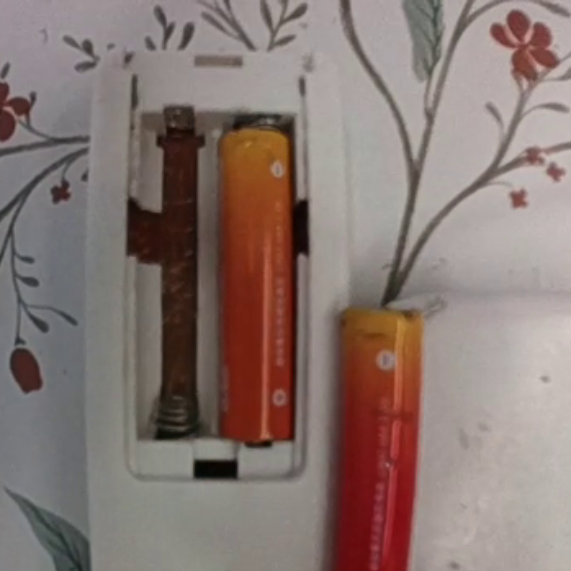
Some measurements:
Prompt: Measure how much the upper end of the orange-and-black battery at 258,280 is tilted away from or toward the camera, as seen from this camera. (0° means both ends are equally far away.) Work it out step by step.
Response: Ends: upper 257,118; lower 256,442
Axis, lower to upper (right, down, forward): (0.00, -0.99, 0.11)
Result: 8 deg away.

